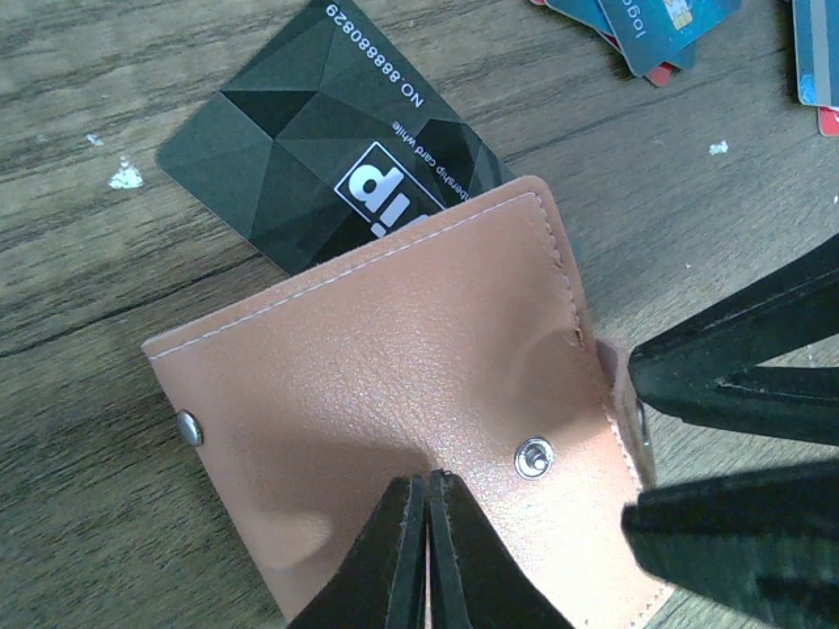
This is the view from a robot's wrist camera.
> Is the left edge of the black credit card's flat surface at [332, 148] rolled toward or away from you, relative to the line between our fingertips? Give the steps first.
Normal (right, down, forward): [0.39, -0.01, -0.92]
Line between the fingertips: [1.00, -0.01, -0.02]
Result: toward
